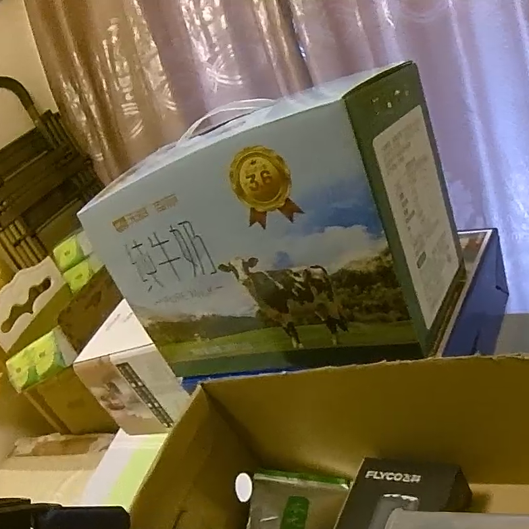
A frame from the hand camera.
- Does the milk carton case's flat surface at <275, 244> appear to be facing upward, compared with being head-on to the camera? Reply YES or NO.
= NO
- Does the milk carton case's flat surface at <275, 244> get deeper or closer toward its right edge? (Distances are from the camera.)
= Closer
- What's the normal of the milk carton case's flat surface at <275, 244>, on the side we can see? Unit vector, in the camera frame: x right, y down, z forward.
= [-0.48, 0.53, -0.70]
